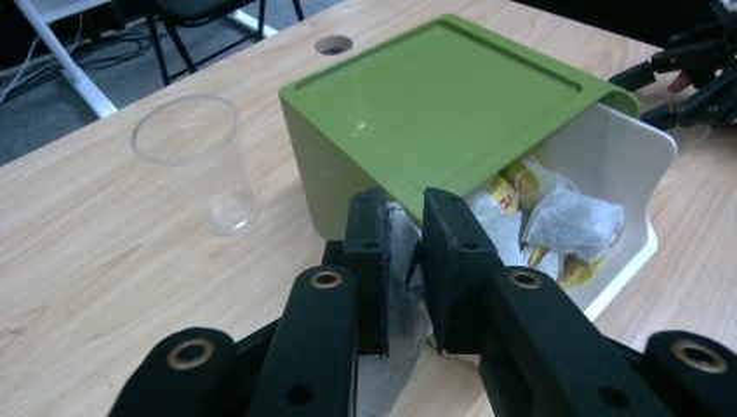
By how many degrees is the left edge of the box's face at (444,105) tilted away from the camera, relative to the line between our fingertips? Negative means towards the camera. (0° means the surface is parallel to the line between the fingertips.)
4

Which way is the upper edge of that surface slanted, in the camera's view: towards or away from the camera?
away from the camera

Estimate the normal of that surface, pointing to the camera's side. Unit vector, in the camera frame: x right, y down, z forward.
x=-0.07, y=-0.63, z=-0.77

